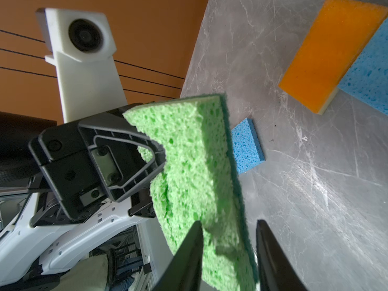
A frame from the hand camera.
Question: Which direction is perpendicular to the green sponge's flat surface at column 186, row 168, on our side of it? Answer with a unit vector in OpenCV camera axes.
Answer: [-0.70, 0.39, -0.60]

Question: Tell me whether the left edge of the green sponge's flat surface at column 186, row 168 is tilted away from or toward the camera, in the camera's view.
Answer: away

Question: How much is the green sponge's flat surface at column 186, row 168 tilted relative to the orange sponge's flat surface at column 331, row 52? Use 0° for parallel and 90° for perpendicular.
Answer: 25°

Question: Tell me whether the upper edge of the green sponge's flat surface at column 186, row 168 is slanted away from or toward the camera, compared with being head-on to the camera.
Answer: toward

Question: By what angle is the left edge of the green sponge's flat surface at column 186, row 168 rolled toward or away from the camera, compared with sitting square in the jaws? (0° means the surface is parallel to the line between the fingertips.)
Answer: 35° away

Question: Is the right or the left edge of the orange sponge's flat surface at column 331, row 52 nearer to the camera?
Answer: right

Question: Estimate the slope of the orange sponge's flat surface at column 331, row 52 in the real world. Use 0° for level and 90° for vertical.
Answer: 1°

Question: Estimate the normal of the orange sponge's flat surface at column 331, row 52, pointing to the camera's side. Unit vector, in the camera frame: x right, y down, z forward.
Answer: [-0.86, 0.01, -0.51]

